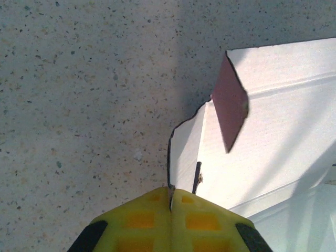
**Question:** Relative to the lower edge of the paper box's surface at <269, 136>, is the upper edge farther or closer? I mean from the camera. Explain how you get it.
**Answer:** Normal (right, down, forward): [0.30, 0.38, -0.87]
Result: Closer.

